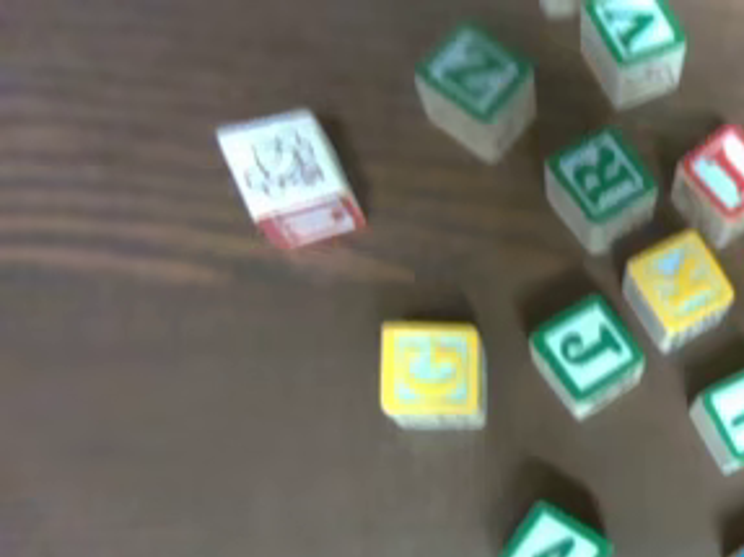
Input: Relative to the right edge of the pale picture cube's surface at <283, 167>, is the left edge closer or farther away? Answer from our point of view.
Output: Farther away.
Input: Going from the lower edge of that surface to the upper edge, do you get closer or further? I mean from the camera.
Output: Further.
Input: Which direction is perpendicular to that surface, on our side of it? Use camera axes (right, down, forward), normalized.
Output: x=-0.20, y=-0.31, z=-0.93
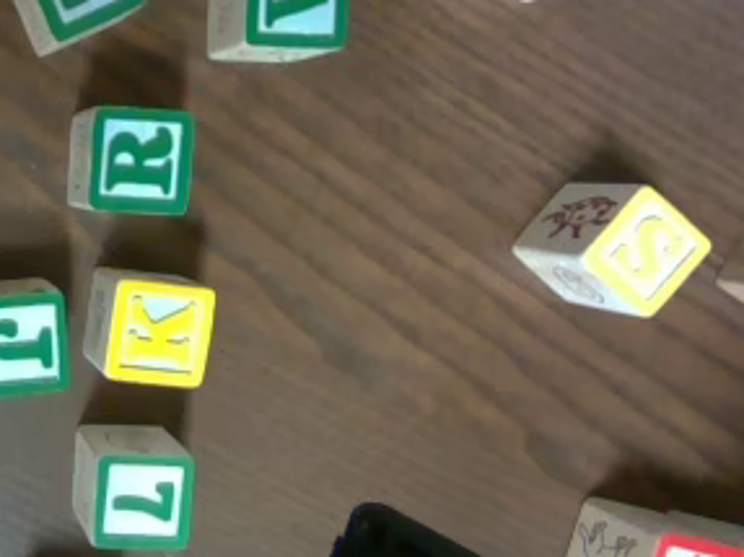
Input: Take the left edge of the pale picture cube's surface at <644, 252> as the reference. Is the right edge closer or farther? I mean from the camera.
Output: Farther.
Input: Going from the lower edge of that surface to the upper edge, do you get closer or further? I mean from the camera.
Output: Closer.
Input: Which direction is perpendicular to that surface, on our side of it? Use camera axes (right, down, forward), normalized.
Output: x=0.51, y=0.13, z=-0.85
